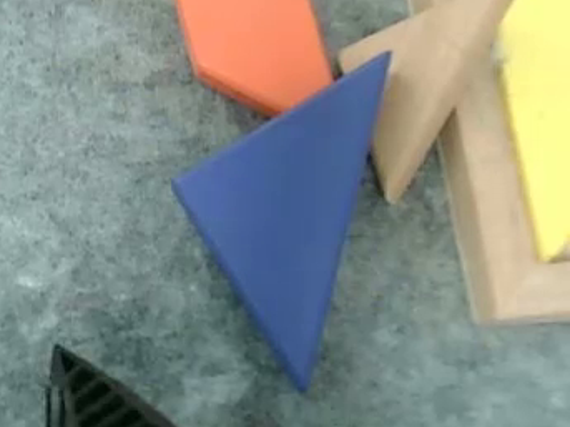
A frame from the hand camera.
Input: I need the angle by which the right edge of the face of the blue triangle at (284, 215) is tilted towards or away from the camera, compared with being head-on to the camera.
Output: 8° away.
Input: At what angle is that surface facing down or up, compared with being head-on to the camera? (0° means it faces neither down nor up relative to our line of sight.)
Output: 8° up.
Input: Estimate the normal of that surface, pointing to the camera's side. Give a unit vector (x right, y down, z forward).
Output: x=0.13, y=-0.13, z=-0.98
